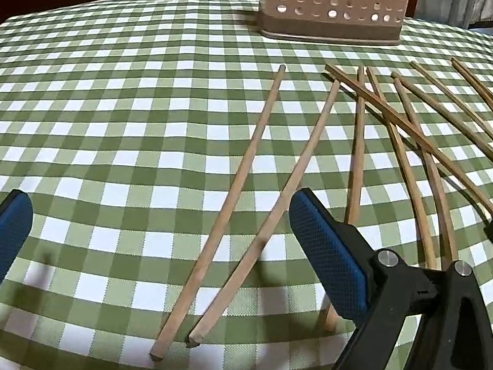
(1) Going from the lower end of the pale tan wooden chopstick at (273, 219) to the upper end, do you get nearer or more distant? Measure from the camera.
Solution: more distant
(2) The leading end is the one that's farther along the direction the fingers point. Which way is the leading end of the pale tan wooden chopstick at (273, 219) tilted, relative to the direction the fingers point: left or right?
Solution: right
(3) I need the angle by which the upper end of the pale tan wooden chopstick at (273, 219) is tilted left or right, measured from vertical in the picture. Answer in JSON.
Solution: {"direction": "right", "degrees": 29}
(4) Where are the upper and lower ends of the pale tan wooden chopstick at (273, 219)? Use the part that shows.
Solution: (337, 80) and (188, 344)
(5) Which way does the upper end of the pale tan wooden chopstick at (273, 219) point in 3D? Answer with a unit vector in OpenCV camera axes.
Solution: [0.45, -0.69, 0.57]
